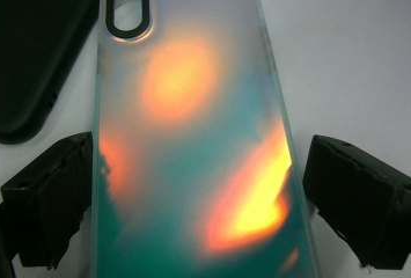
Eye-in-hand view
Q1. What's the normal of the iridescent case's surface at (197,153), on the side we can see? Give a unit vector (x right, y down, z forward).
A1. [0.11, -0.30, -0.95]

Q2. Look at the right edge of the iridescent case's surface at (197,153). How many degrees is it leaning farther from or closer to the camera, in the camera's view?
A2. Farther from the camera by 5°

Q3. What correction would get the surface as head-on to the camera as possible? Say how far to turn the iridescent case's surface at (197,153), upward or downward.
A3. Turn it downward by 14°

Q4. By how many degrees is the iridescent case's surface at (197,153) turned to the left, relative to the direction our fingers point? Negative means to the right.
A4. 0

